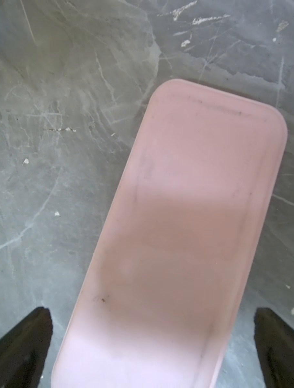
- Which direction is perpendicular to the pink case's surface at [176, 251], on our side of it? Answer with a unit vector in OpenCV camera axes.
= [-0.09, -0.12, -0.99]
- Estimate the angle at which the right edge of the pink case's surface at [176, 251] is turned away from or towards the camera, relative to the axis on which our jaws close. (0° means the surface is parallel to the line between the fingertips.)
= 5° towards
